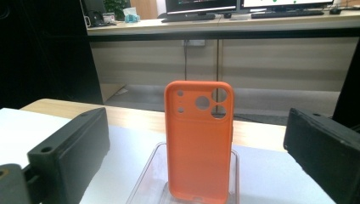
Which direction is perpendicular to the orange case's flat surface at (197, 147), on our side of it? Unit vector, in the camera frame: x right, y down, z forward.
x=-0.24, y=0.26, z=-0.94
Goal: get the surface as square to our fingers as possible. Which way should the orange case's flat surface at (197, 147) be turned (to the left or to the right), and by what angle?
turn it 14 deg right
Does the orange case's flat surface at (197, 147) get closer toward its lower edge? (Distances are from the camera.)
no
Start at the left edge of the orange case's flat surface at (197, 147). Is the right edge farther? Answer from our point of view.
no
